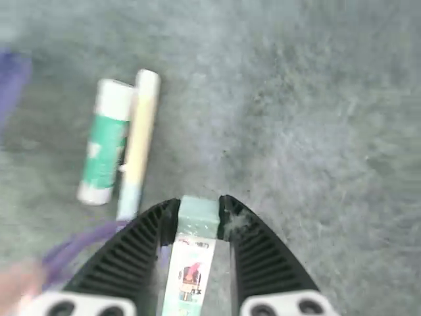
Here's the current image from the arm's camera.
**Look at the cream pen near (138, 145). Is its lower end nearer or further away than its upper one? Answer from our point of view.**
further away

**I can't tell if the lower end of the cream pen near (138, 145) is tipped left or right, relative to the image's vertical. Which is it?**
left

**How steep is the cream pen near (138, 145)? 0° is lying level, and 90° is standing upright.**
0 degrees

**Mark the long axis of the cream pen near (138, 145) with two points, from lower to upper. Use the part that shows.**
(125, 220) and (151, 70)

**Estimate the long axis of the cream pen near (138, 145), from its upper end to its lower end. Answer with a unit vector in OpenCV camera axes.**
[-0.23, 0.94, 0.26]

